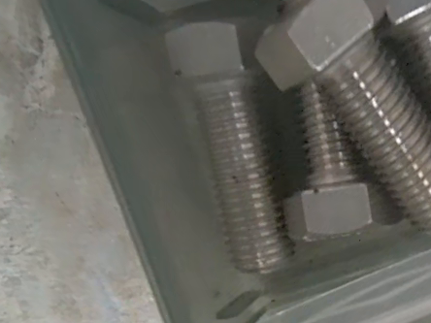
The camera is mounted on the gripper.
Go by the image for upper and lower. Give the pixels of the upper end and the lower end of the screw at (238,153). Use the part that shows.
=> (208,20) and (265,273)
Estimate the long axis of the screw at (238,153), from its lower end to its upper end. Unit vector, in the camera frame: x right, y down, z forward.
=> (-0.20, -0.96, -0.19)
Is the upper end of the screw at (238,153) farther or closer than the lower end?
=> closer
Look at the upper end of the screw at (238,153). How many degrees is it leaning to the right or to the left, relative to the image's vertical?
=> 13 deg to the left
